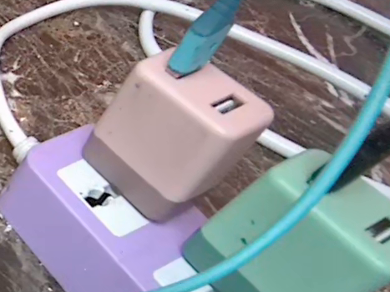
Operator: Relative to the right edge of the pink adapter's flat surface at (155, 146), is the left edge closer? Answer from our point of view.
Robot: No.
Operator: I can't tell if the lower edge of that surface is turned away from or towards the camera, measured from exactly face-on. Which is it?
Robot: Away from the camera.
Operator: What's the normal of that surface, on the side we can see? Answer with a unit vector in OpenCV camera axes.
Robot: (-0.49, 0.32, -0.81)
